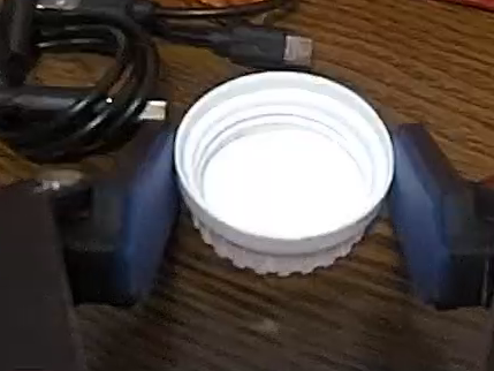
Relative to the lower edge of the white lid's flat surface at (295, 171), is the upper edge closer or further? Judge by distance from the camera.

Further.

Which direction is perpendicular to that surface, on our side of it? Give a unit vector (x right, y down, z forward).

x=-0.04, y=-0.29, z=-0.96

